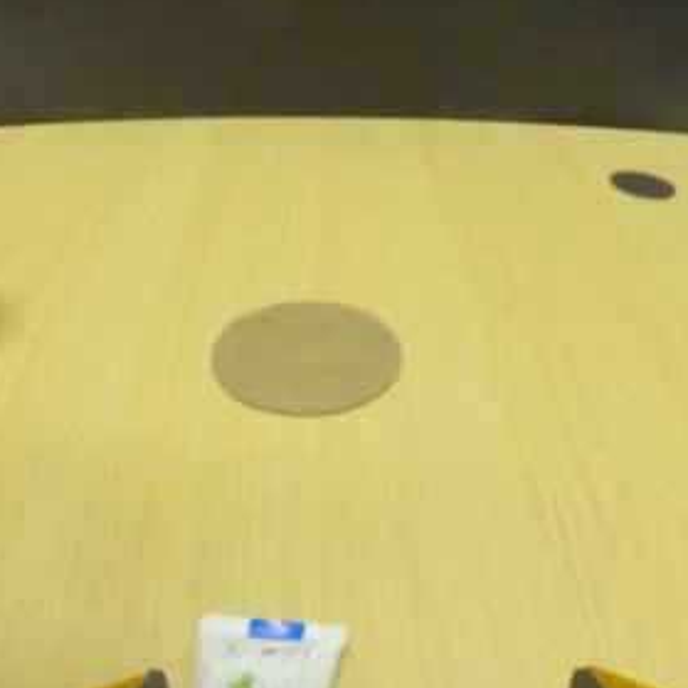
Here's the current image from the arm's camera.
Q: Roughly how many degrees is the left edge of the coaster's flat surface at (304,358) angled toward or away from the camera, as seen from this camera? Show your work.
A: Normal (right, down, forward): x=0.00, y=-0.80, z=-0.59
Result: 3 degrees away from the camera
